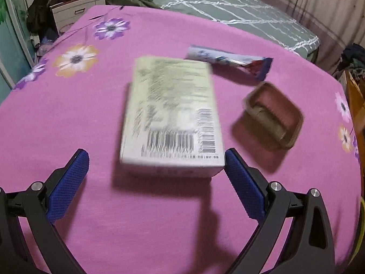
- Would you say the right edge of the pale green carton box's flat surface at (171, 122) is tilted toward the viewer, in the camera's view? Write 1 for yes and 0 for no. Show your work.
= Normal (right, down, forward): (0.18, -0.46, -0.87)
Result: 0
